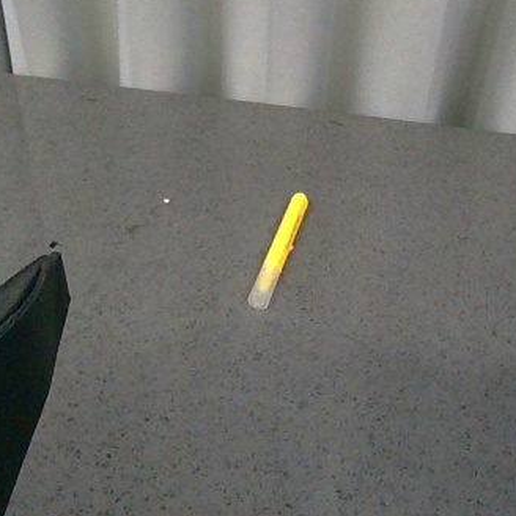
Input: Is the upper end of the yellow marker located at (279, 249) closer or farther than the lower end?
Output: farther
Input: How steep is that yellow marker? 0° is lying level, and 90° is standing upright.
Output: 4°
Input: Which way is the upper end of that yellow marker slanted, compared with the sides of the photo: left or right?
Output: right
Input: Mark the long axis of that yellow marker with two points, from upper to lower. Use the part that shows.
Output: (303, 193) and (254, 307)
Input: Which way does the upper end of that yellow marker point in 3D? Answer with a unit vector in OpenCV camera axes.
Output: x=0.31, y=-0.66, z=0.68
